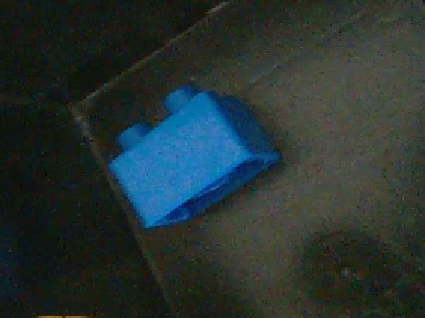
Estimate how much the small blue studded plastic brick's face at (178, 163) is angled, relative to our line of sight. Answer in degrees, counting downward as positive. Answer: 1
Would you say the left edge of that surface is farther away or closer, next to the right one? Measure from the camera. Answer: farther away
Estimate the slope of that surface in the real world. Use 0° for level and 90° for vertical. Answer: 7 deg
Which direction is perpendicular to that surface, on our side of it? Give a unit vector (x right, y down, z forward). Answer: [-0.22, 0.01, -0.98]
